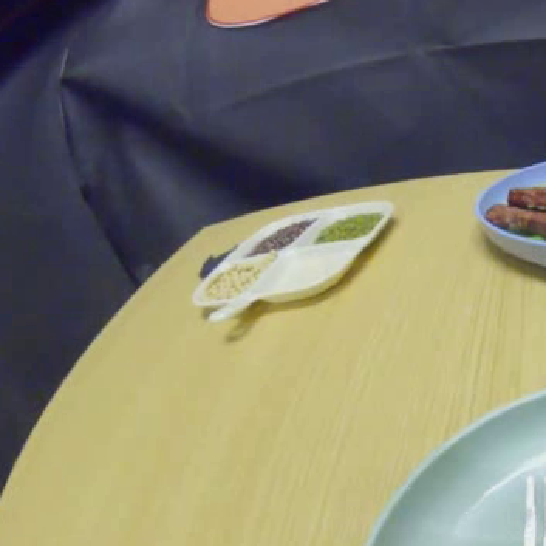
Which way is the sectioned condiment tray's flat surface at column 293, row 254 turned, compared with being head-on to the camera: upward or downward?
Up.
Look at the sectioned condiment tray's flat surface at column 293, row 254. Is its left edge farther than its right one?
Yep.
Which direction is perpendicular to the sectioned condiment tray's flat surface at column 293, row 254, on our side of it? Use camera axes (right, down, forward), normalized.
[-0.36, -0.82, -0.44]
